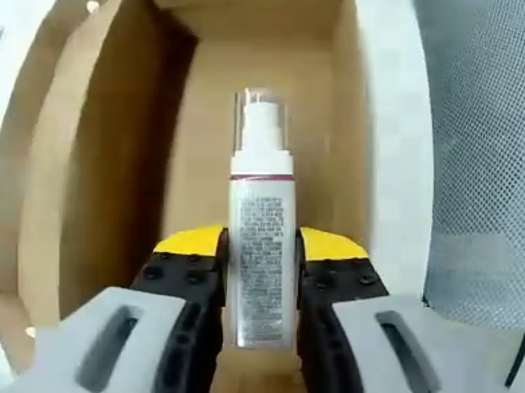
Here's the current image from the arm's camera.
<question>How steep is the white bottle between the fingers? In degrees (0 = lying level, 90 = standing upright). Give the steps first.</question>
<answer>Ends: upper (262,89); lower (262,348)
Axis, lower to upper (right, down, forward): [0.00, -0.98, 0.20]
Up: [-0.06, -0.04, -1.00]
Result: 9 deg.</answer>
